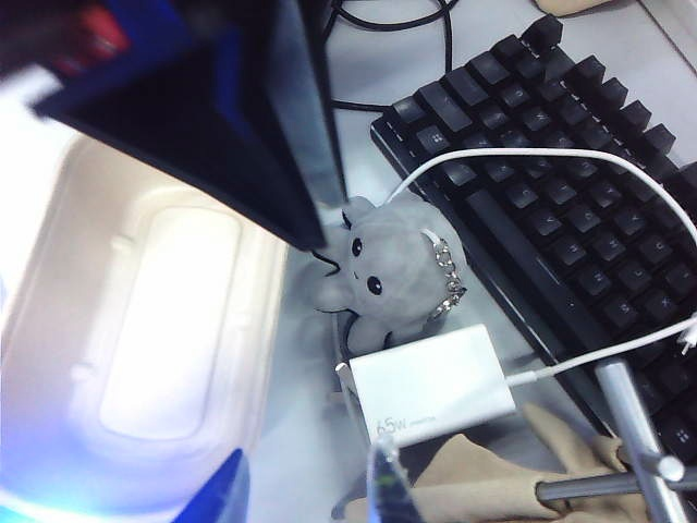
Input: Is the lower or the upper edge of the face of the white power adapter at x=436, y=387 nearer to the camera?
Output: The lower edge
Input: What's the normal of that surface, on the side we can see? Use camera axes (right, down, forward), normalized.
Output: x=-0.04, y=-0.39, z=-0.92
